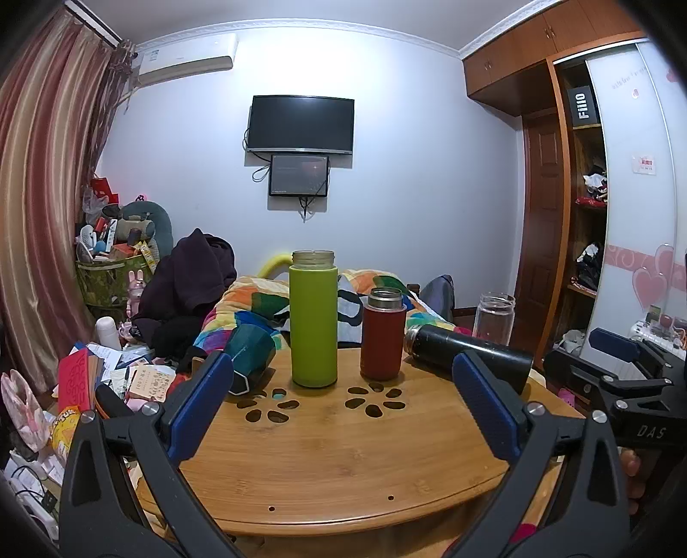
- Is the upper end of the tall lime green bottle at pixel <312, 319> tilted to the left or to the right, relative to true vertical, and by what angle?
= 0 degrees
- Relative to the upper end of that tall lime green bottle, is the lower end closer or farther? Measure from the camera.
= farther
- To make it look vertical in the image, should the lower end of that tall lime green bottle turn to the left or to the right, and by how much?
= turn it left by 1 degree
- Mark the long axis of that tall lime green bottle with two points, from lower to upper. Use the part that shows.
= <314, 388> and <312, 250>
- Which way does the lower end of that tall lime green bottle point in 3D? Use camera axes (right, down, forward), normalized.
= [-0.02, 0.98, 0.17]
